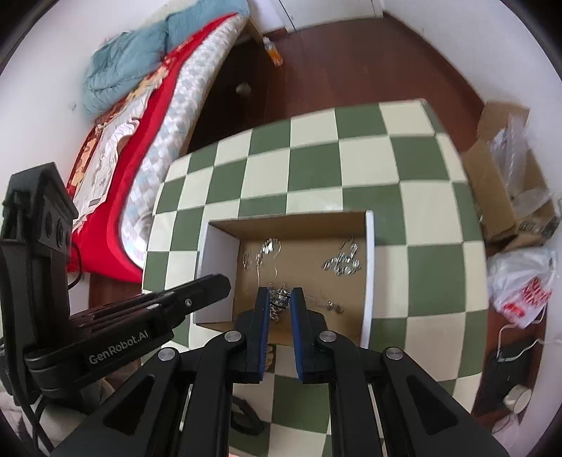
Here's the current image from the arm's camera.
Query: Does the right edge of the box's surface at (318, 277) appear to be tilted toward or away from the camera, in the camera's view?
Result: Toward.
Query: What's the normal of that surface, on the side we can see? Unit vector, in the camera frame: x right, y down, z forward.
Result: [-0.39, -0.29, -0.88]
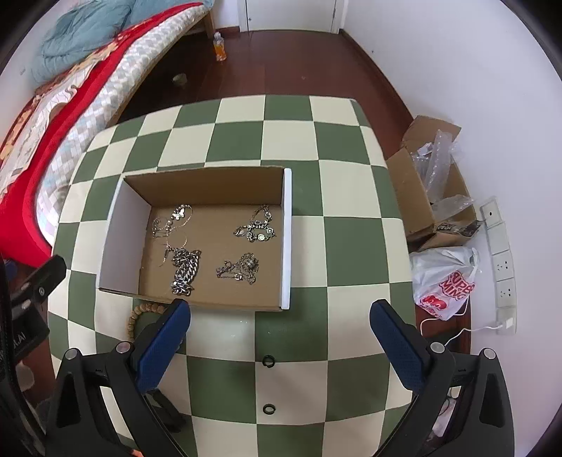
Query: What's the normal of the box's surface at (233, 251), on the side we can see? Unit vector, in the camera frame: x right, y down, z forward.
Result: [0.02, -0.33, -0.94]
